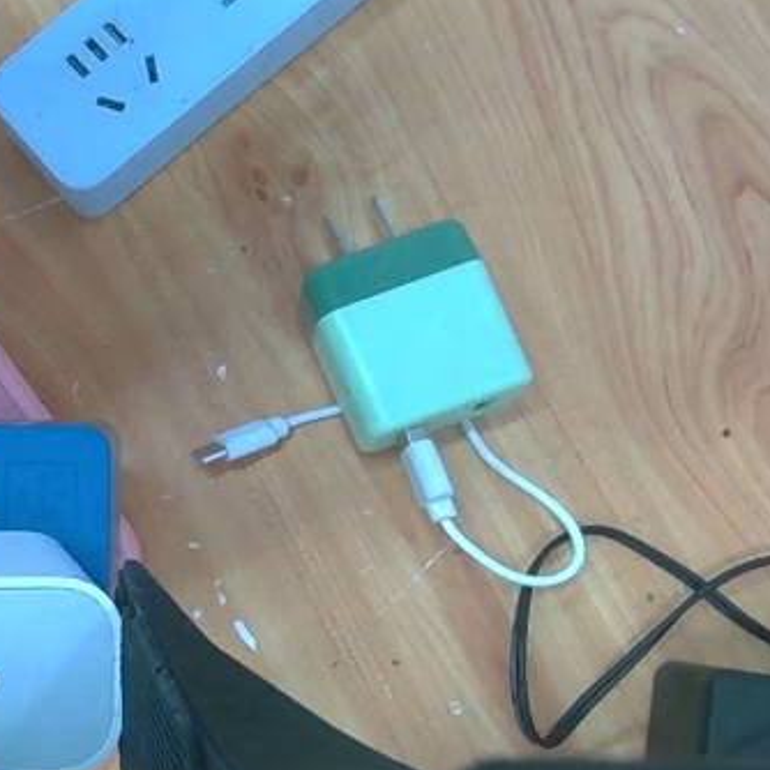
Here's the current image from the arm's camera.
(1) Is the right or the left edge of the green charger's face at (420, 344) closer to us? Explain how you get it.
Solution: Normal (right, down, forward): (0.15, -0.21, -0.97)
Result: Left.
